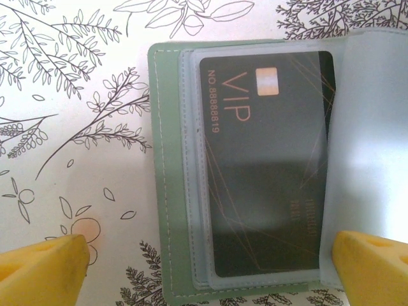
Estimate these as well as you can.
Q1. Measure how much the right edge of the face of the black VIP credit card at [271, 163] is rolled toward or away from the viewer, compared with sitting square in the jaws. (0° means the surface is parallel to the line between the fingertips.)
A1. 0 degrees

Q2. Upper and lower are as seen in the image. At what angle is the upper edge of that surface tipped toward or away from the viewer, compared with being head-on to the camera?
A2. 1 degree away

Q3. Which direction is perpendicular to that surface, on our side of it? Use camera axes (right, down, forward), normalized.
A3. [-0.02, -0.05, -1.00]

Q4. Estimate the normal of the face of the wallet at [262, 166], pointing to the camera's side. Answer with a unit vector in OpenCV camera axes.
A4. [-0.04, -0.05, -1.00]

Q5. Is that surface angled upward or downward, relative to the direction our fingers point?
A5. up

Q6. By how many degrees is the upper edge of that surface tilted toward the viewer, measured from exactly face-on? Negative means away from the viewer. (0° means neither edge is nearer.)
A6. 0

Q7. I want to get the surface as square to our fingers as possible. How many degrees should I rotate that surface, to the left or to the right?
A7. turn it 1 degree right

